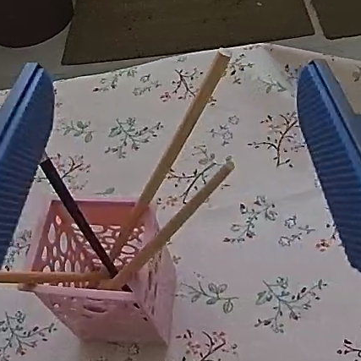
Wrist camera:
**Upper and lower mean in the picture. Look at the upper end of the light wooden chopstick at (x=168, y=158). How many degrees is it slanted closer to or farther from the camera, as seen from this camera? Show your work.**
Ends: upper (x=225, y=54); lower (x=109, y=259)
Axis, lower to upper (right, down, forward): x=0.39, y=-0.67, z=-0.63
Result: 40° closer

